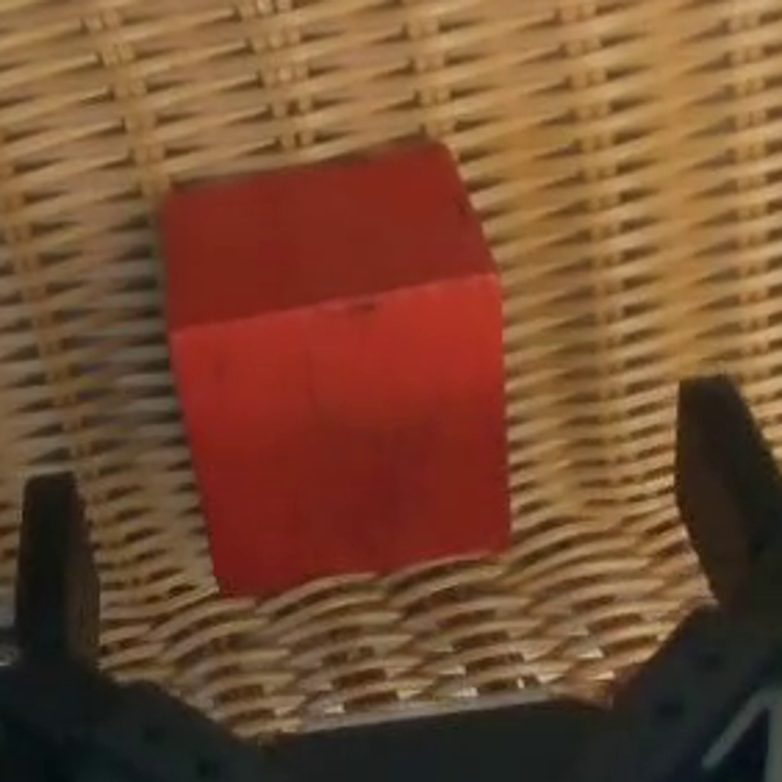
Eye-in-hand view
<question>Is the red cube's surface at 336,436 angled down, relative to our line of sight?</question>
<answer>yes</answer>
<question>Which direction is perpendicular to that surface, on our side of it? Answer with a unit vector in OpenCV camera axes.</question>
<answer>(0.13, 0.48, -0.87)</answer>
